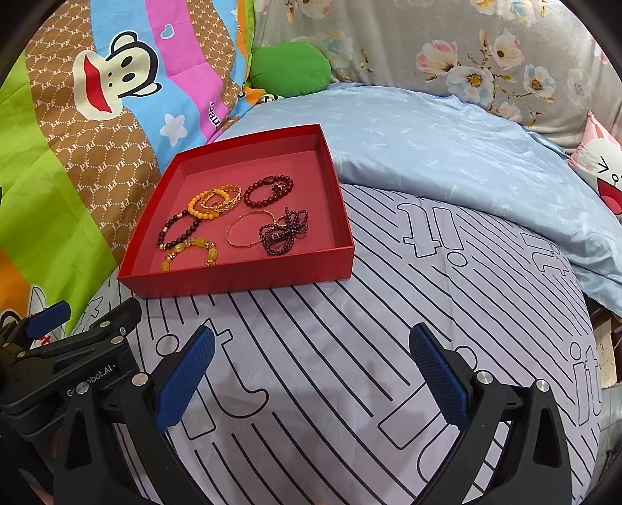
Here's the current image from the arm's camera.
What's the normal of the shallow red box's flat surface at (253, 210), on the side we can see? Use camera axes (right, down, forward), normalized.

x=-0.07, y=-0.58, z=-0.81

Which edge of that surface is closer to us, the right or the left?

The right edge.

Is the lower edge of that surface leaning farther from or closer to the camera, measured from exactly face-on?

Closer to the camera.

